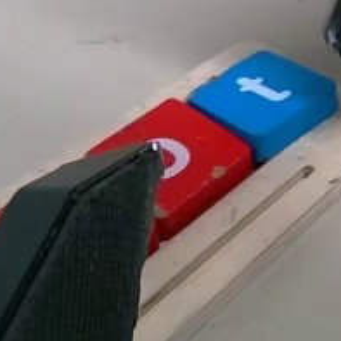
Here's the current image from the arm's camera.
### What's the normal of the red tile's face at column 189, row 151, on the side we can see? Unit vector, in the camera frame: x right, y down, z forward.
x=-0.11, y=-0.69, z=-0.72

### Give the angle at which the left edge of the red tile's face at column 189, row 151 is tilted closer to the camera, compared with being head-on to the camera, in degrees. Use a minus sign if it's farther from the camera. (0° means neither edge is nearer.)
-7

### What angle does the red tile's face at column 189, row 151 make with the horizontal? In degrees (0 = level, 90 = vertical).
1°

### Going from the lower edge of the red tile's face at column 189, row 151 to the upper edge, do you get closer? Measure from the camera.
no

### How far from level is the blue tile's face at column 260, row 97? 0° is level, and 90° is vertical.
3°

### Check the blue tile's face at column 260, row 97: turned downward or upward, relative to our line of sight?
up

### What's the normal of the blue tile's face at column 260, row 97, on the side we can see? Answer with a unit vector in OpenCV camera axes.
x=-0.15, y=-0.71, z=-0.69

